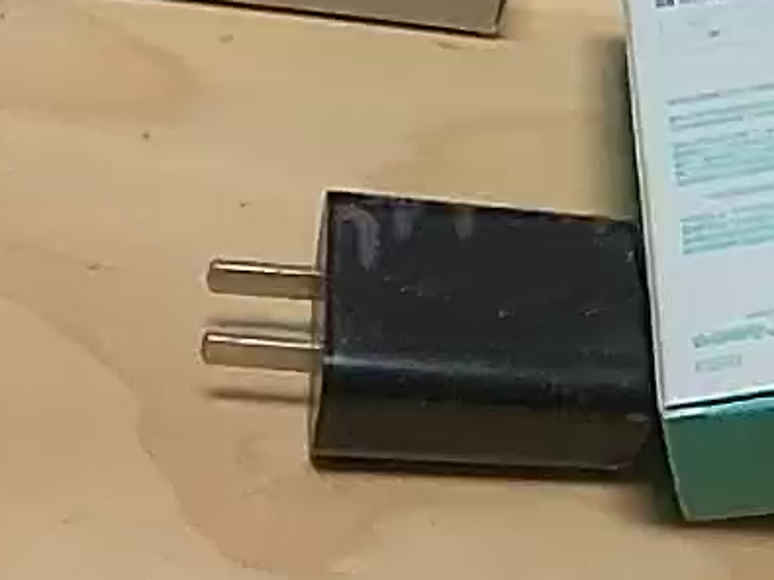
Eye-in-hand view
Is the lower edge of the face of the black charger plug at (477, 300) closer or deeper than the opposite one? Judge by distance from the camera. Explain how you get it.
Normal (right, down, forward): [0.11, -0.59, -0.80]
Result: closer
